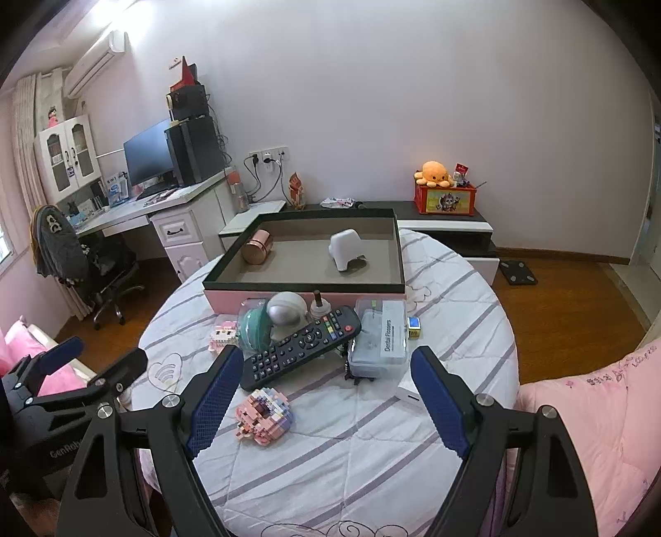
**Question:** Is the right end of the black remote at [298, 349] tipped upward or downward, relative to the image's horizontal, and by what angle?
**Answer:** 29 degrees up

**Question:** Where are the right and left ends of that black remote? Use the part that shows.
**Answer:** [357, 315] and [238, 381]

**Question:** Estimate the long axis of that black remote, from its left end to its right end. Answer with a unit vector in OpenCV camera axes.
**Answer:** x=0.86, y=-0.51, z=0.03

